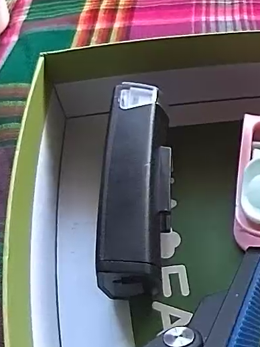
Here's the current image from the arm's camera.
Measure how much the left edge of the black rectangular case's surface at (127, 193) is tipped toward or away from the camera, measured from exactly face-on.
Away from the camera by 4°.
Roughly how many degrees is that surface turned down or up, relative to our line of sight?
Up by 28°.
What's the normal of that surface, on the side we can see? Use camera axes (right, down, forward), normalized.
(-0.05, -0.51, -0.86)
